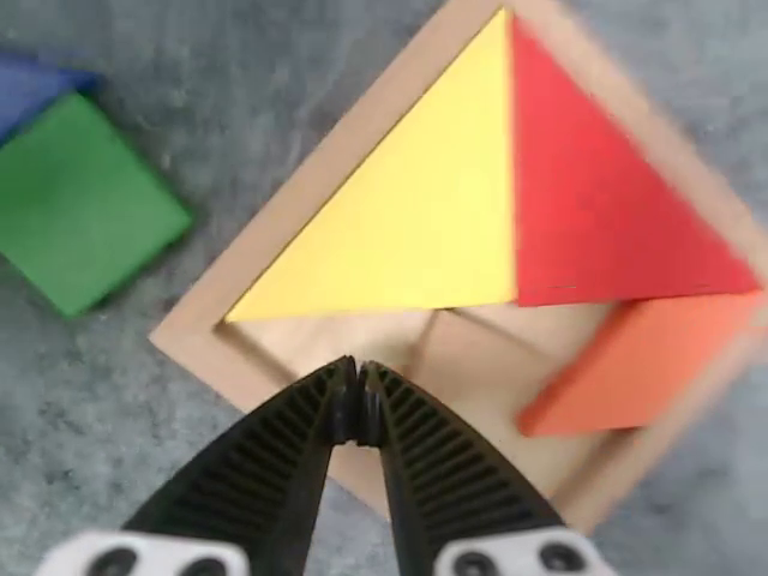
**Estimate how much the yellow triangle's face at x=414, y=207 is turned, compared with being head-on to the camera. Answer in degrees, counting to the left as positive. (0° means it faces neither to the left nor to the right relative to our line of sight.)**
-12

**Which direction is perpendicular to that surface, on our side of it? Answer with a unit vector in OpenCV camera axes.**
x=0.16, y=0.17, z=-0.97

